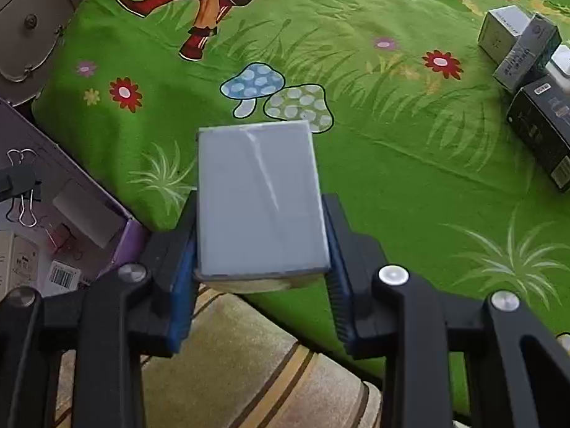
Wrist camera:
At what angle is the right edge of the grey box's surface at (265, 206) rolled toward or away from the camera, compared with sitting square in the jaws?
toward the camera by 3°

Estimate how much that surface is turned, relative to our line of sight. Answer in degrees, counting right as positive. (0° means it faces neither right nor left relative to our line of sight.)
-3

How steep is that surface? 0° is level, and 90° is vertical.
8°

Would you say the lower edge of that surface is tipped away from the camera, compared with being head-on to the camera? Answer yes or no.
no

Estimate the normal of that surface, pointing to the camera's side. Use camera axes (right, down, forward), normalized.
[-0.01, -0.29, -0.96]

